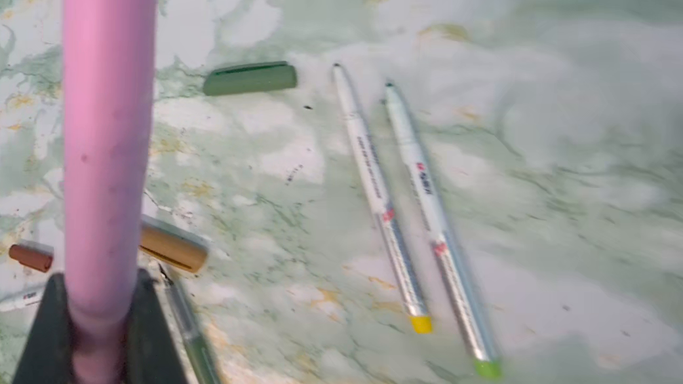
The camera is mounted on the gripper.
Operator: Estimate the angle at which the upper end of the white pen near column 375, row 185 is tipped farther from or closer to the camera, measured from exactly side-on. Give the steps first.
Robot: Ends: upper column 334, row 63; lower column 423, row 333
Axis, lower to upper (right, down, forward): (-0.22, -0.97, -0.05)
Result: 3 degrees closer.
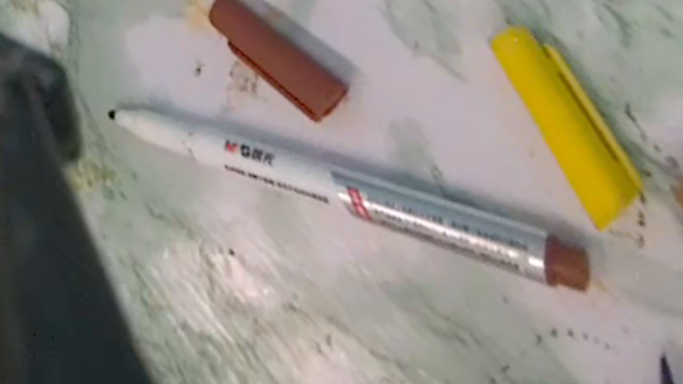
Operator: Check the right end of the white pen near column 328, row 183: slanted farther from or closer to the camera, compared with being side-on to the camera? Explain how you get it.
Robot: Ends: right column 589, row 268; left column 109, row 110
Axis, left to right (right, down, forward): (0.92, 0.18, -0.35)
Result: Closer.
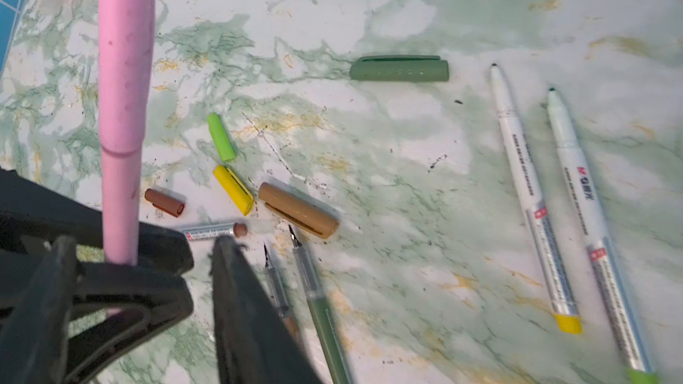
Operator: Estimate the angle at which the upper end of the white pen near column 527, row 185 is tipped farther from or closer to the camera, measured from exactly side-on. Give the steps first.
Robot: Ends: upper column 491, row 64; lower column 571, row 333
Axis, lower to upper (right, down, forward): (-0.08, -1.00, 0.01)
Result: 1 degree farther.
